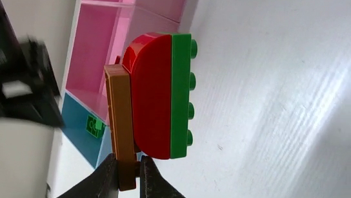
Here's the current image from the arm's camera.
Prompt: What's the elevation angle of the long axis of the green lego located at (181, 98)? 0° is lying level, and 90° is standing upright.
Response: 21 degrees

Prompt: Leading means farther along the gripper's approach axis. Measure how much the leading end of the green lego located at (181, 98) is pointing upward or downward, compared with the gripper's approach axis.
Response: 68 degrees up

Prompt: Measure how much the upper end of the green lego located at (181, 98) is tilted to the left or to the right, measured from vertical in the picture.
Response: 1 degree right

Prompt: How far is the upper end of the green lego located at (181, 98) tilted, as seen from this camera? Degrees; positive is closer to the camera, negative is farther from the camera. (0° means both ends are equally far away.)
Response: 22

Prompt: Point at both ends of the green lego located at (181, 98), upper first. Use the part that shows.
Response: (183, 34) and (180, 158)

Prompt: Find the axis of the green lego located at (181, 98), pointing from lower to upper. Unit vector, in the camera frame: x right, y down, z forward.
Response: [0.00, -0.93, -0.36]

